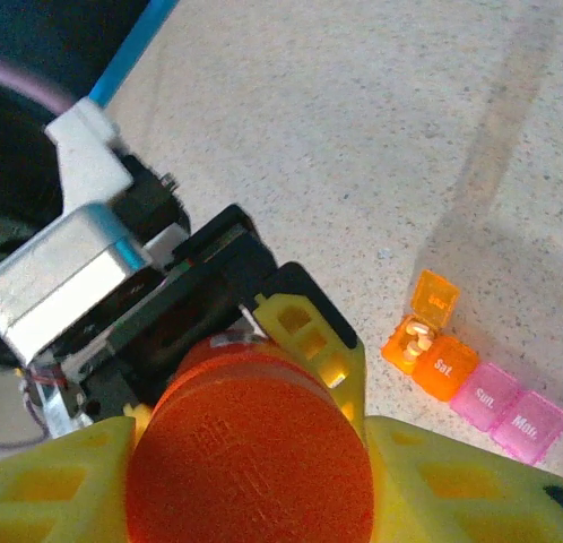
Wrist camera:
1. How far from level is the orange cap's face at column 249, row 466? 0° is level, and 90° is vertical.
36°.
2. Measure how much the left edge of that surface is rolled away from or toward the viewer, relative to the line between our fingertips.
2° toward.
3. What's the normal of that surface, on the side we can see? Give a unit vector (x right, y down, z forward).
x=0.10, y=-0.09, z=-0.99
